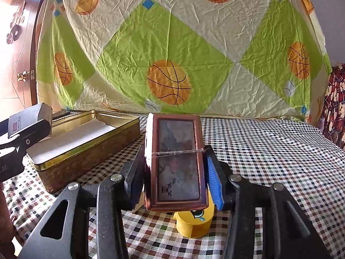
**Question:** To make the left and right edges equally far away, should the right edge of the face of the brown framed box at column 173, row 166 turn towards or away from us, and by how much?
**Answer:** turn it 3 degrees towards us

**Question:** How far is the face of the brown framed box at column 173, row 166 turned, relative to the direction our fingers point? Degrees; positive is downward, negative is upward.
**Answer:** -43

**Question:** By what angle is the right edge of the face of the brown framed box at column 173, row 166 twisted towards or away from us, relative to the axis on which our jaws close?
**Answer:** 3 degrees away

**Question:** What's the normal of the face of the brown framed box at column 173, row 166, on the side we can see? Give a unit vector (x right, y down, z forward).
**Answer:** x=0.04, y=-0.36, z=-0.93

